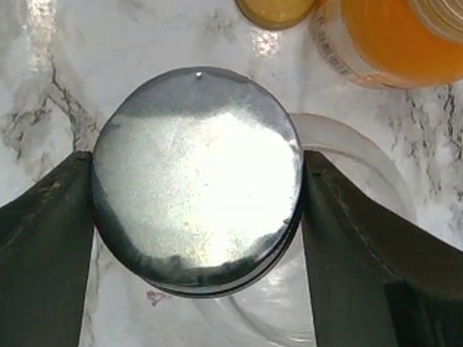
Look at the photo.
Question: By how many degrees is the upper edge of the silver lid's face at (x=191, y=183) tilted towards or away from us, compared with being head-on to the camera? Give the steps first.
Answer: Normal (right, down, forward): x=-0.04, y=-0.15, z=-0.99
Result: away by 8 degrees

